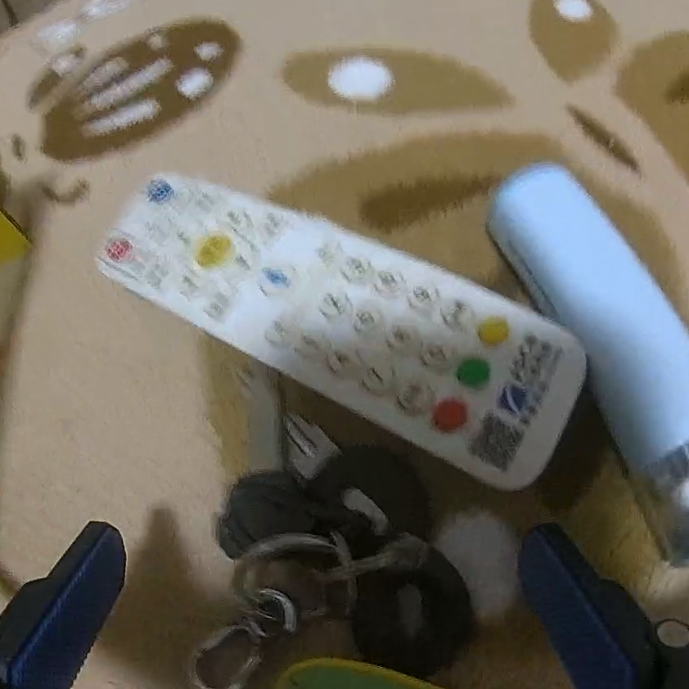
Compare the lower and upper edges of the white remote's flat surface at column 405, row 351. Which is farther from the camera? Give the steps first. Normal (right, down, forward): (-0.18, -0.39, -0.91)
Result: upper
